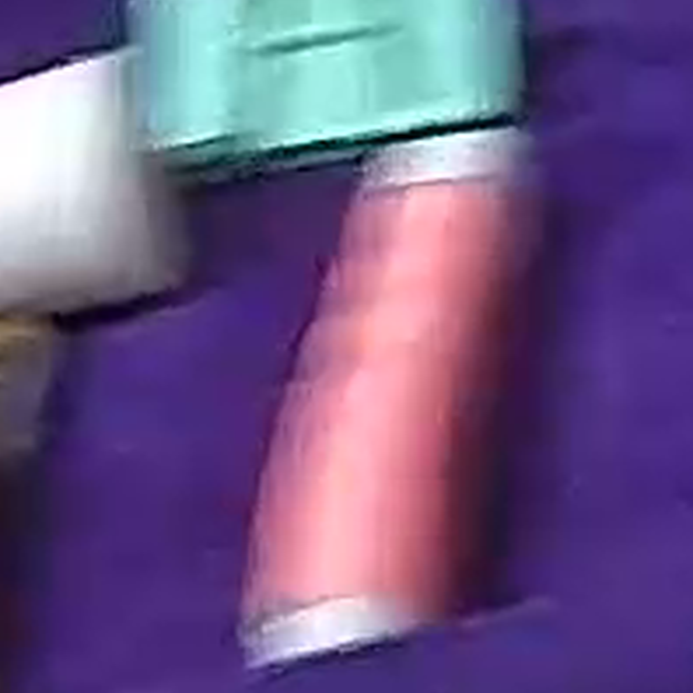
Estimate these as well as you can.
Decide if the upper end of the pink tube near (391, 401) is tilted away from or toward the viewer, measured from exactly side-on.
away
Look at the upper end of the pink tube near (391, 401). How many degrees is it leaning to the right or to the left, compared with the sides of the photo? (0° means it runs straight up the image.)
15 deg right
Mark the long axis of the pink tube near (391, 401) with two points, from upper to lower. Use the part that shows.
(469, 130) and (323, 676)
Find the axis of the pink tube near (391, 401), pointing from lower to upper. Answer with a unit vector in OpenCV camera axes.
(0.16, -0.59, 0.79)
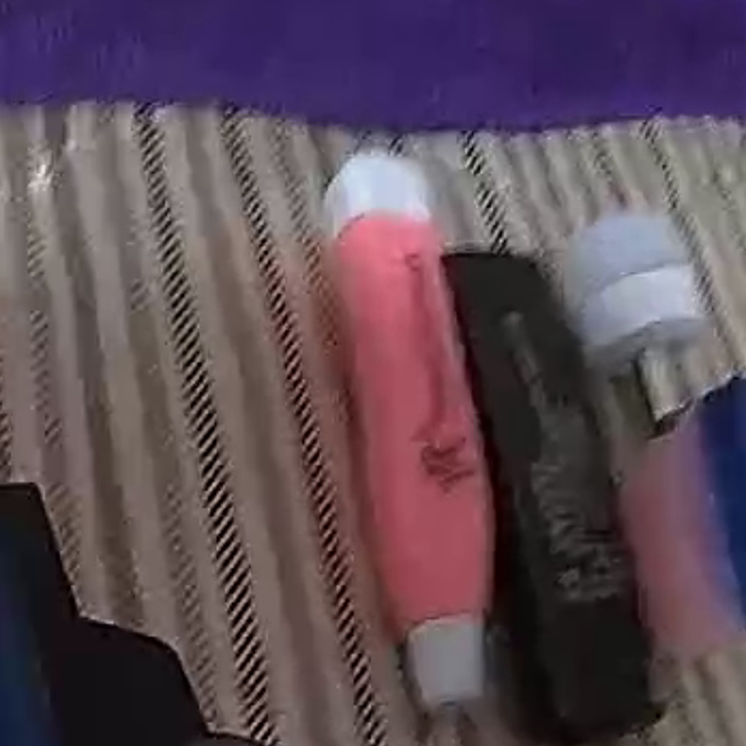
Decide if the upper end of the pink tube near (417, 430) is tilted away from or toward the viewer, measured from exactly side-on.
away
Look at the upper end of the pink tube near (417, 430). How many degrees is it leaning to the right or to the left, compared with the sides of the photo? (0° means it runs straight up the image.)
8 deg left
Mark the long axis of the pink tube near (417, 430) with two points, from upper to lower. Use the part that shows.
(369, 148) and (447, 713)
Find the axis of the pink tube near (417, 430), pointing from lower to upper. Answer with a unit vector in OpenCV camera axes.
(-0.14, -0.90, 0.41)
